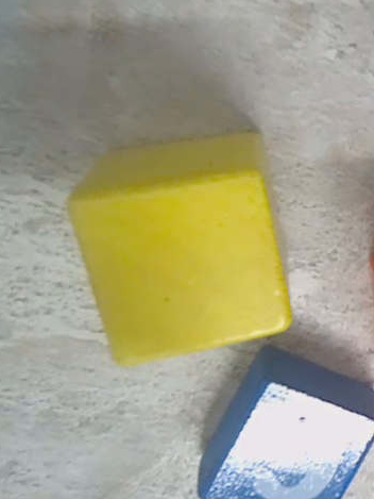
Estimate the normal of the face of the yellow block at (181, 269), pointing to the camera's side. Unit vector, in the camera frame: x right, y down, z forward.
x=-0.08, y=0.36, z=-0.93
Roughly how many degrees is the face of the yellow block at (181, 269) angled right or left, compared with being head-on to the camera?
left by 5°
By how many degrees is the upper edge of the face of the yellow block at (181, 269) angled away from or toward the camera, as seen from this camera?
toward the camera by 23°
